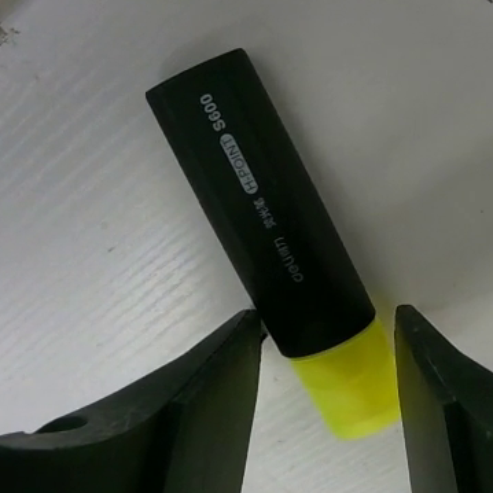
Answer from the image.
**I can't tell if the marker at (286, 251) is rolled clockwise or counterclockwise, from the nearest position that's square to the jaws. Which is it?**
Counterclockwise

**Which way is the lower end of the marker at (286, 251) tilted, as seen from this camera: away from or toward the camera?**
Away from the camera

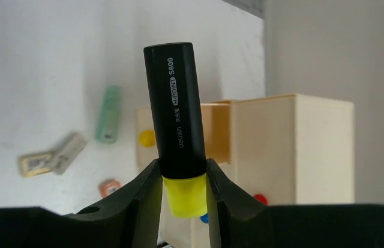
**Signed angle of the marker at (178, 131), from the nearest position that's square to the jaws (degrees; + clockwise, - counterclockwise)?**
-7

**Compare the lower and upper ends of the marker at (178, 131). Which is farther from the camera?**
The lower end

